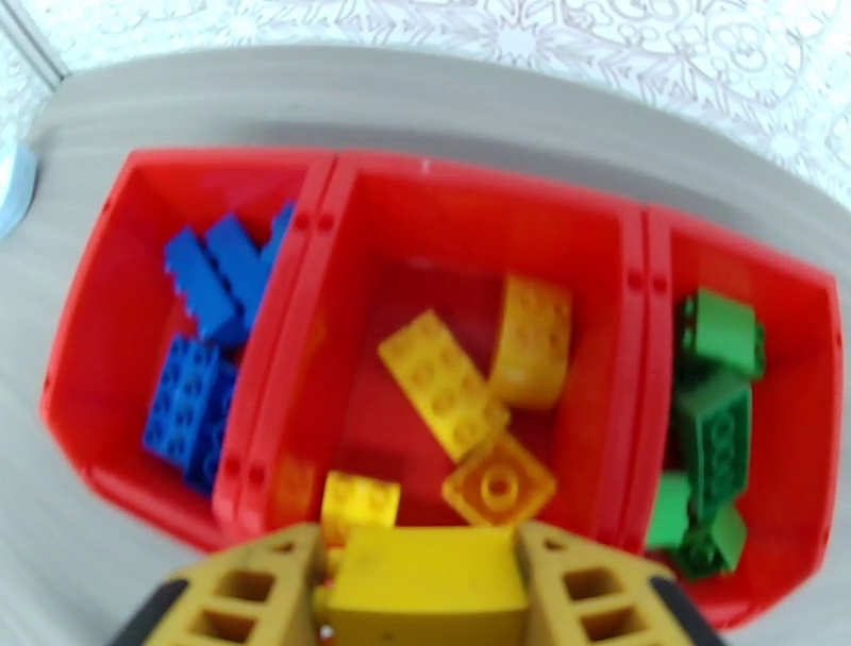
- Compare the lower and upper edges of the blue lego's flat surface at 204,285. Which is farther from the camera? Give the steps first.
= Normal (right, down, forward): [-0.09, -0.25, -0.96]
Result: The upper edge.
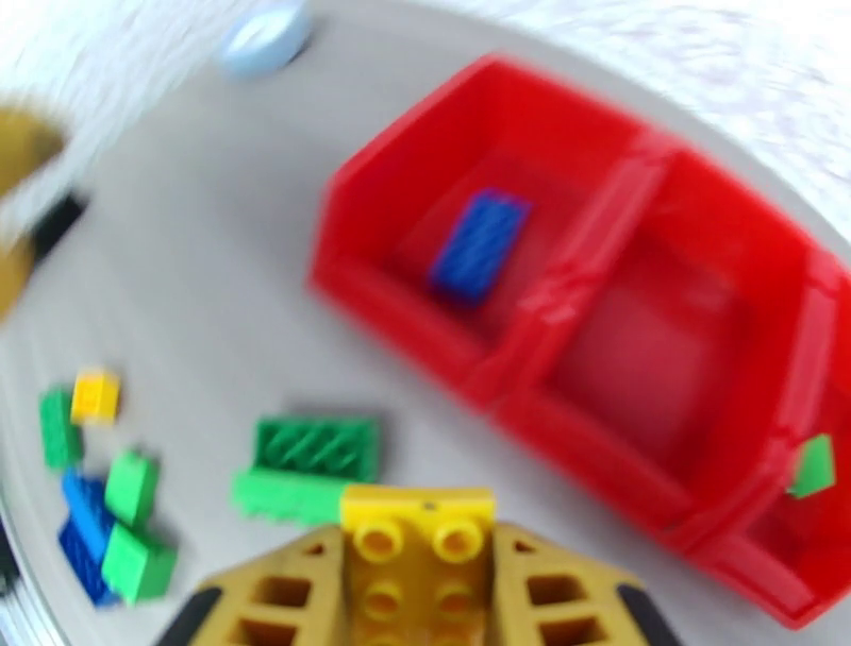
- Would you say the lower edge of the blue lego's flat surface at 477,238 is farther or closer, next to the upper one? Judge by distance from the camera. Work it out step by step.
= Normal (right, down, forward): [-0.10, -0.39, -0.92]
Result: Closer.
